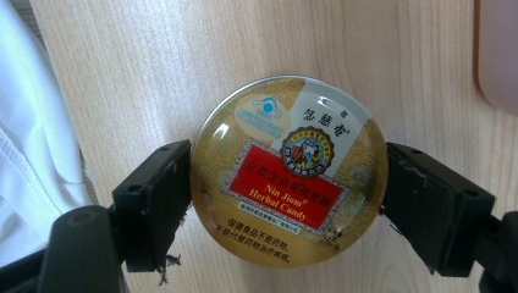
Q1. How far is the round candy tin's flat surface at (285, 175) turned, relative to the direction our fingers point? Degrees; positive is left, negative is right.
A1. 0

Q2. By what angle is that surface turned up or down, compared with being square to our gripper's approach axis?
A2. 6° up

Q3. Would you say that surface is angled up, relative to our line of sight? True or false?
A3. false

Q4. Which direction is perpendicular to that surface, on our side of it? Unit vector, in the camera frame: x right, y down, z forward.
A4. (0.00, 0.21, -0.98)

